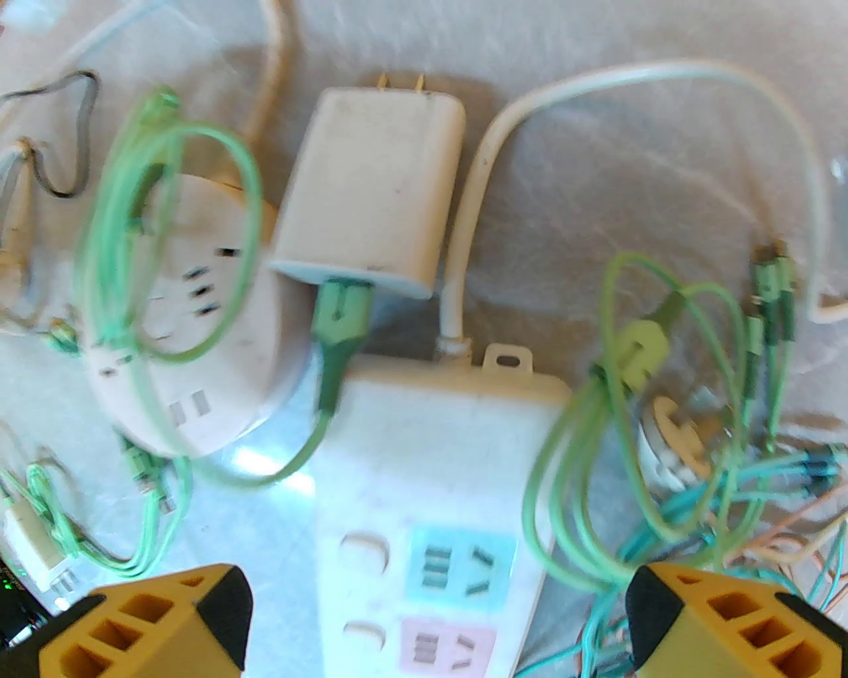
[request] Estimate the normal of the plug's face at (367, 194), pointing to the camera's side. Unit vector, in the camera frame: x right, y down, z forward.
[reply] x=-0.07, y=-0.03, z=-1.00
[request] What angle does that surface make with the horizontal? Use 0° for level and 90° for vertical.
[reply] 9°.
